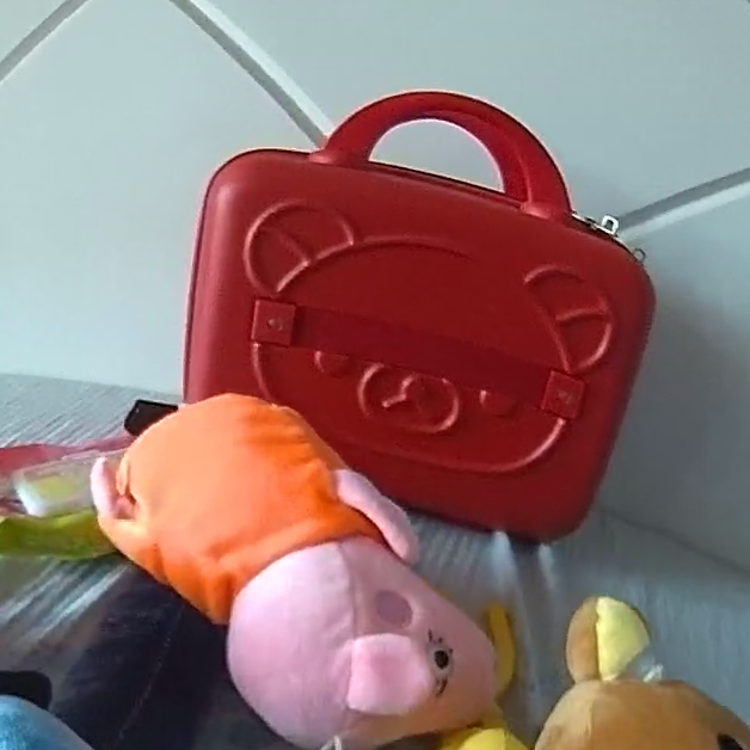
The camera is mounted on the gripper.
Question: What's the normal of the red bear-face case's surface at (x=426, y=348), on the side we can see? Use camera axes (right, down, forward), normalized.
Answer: x=0.02, y=0.22, z=-0.97

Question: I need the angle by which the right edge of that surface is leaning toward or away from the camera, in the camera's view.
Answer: away from the camera by 5 deg

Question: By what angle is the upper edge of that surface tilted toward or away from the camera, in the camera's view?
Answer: toward the camera by 11 deg

